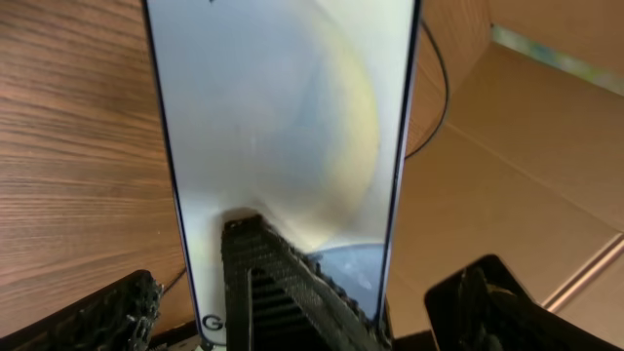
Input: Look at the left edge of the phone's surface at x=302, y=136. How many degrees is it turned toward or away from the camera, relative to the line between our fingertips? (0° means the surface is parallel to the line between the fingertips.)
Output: 0 deg
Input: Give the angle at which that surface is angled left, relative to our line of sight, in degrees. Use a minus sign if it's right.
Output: 2
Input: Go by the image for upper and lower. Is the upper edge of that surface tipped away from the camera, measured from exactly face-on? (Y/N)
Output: N
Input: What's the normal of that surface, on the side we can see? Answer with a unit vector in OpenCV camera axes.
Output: [-0.01, 0.44, -0.90]
